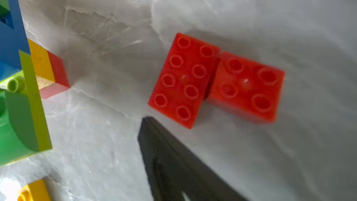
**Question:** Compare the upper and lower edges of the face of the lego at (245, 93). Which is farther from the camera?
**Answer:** upper

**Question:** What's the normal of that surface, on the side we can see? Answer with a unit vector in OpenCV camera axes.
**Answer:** x=0.04, y=-0.14, z=-0.99

